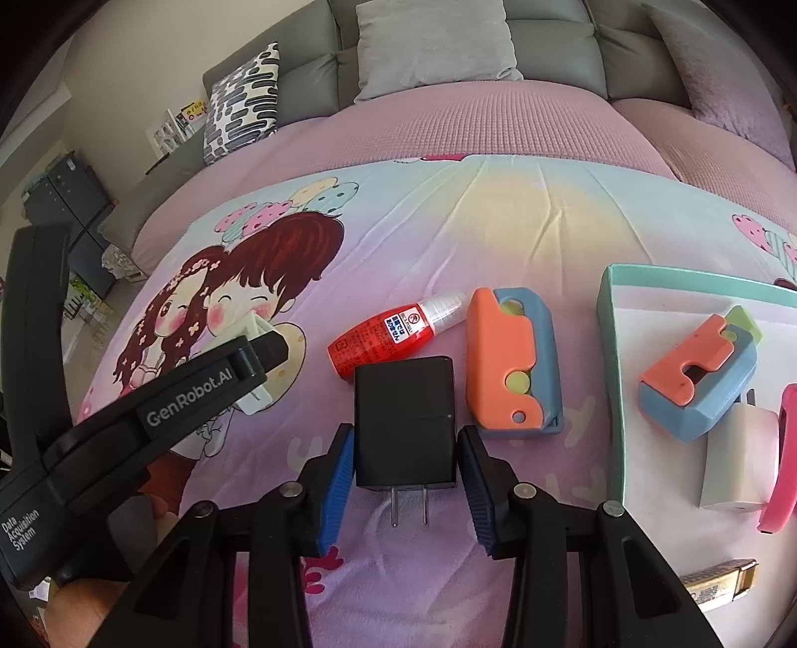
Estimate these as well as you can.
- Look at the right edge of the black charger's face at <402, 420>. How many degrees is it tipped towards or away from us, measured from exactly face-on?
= Towards by 9 deg.
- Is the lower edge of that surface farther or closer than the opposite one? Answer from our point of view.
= Closer.
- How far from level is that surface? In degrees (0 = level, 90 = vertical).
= 7 deg.
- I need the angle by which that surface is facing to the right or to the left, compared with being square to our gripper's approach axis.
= Left by 11 deg.
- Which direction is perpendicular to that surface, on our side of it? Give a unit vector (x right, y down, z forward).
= x=-0.16, y=-0.53, z=-0.83
